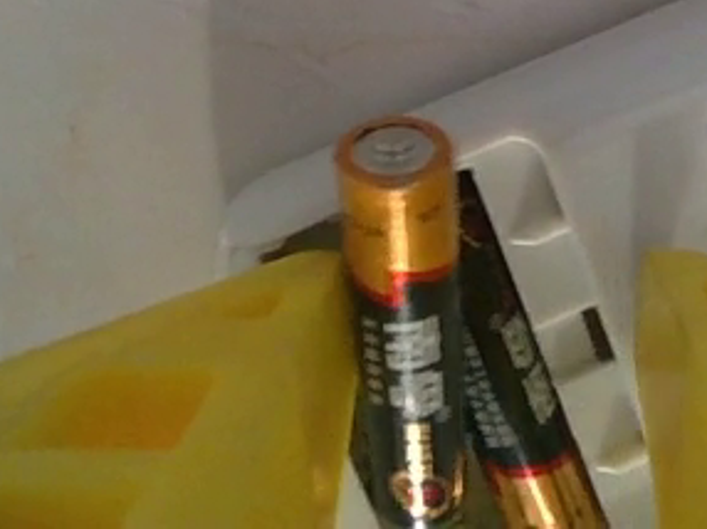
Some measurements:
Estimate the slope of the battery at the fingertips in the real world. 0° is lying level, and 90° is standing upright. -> 11 deg
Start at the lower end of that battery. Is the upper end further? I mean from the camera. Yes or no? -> no
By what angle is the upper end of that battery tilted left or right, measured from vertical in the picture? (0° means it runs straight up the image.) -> left by 5 deg
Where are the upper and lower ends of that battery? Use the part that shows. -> 388,117 and 421,528
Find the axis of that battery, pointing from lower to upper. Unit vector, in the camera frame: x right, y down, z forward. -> [-0.10, -0.79, -0.60]
